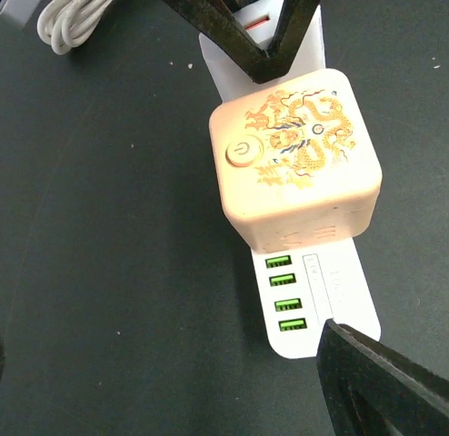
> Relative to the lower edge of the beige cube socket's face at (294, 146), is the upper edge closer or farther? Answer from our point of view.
farther
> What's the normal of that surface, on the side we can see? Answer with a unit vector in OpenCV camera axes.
[-0.25, -0.30, -0.92]
